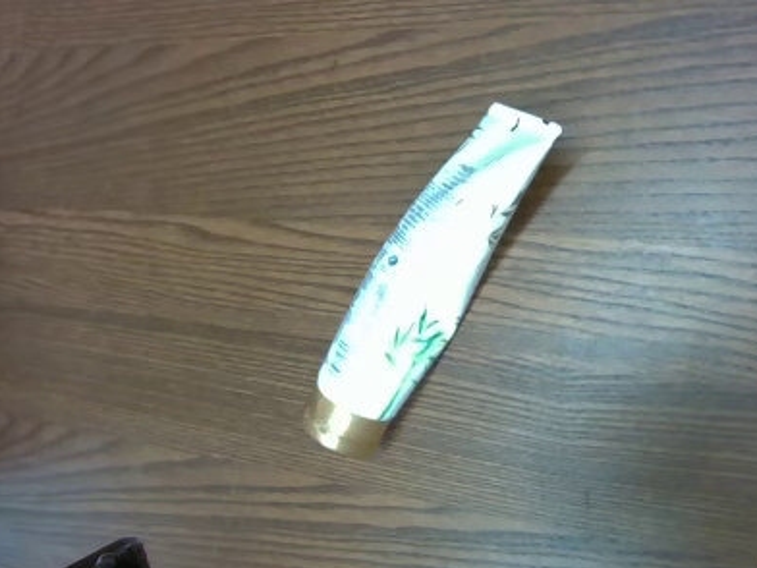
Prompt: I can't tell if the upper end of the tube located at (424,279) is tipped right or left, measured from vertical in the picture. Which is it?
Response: right

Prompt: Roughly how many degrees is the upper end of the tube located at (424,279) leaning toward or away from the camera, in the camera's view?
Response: 7 deg toward

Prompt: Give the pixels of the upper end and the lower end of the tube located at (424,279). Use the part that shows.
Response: (525,104) and (326,447)

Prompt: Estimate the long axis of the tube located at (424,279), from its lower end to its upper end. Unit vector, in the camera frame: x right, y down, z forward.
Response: (0.49, -0.86, -0.15)

